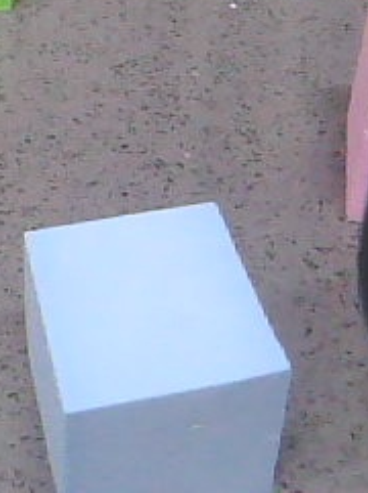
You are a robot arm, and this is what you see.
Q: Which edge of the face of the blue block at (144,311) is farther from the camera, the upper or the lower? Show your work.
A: Normal (right, down, forward): (0.07, -0.66, -0.75)
Result: Upper
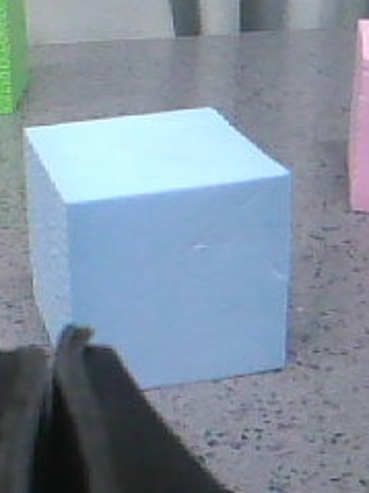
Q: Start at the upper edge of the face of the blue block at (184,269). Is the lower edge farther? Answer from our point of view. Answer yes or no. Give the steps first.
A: Normal (right, down, forward): (0.32, 0.40, -0.86)
Result: Yes
